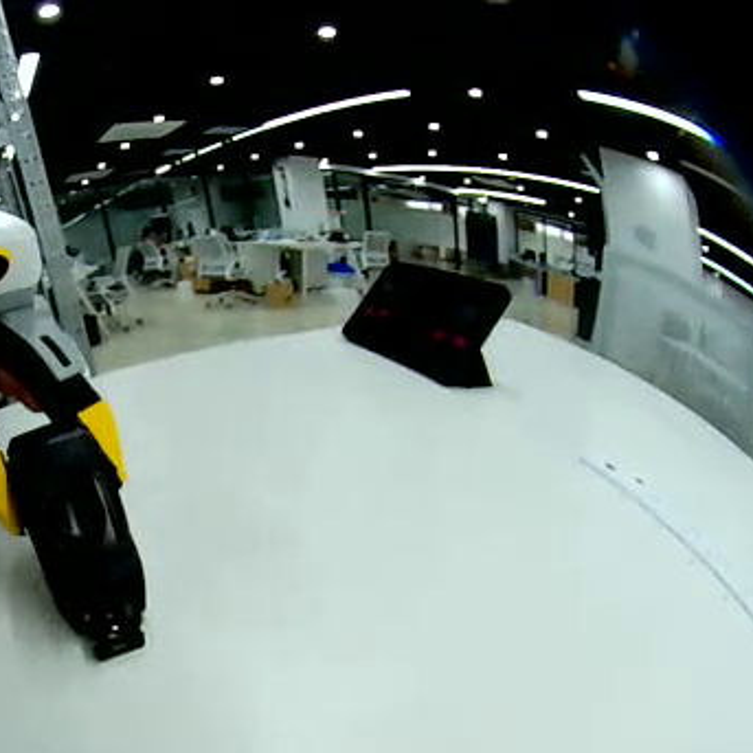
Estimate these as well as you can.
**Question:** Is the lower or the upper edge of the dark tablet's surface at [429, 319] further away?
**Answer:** the upper edge

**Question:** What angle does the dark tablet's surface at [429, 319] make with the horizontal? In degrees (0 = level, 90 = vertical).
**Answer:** 50 degrees

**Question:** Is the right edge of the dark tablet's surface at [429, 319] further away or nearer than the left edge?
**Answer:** nearer

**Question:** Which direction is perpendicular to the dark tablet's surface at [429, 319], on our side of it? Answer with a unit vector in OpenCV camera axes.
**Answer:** (-0.59, -0.50, -0.64)

